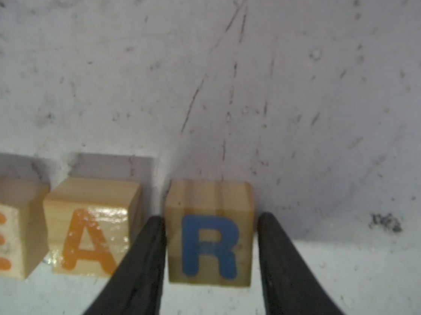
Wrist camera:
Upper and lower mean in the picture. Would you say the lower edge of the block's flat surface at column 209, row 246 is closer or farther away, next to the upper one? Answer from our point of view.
Farther away
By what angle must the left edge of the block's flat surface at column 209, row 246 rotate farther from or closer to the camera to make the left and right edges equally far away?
Turn it closer to the camera by 5°
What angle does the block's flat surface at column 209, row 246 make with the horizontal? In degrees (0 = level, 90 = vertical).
4°
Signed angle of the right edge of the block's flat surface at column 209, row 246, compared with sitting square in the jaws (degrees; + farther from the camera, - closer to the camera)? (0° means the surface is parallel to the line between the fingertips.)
-3
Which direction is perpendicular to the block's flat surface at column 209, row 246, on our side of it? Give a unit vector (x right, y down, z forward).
x=-0.06, y=0.41, z=-0.91
